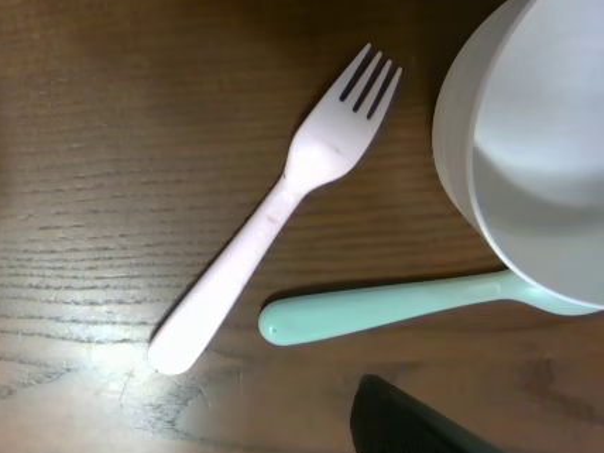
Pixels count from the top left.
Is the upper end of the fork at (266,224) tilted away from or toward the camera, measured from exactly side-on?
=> Toward the camera.
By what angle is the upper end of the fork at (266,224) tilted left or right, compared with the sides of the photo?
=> Right by 37 deg.
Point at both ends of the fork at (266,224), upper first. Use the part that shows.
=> (390,58) and (156,369)
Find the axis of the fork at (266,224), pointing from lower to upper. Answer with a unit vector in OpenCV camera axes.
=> [0.59, -0.79, -0.15]
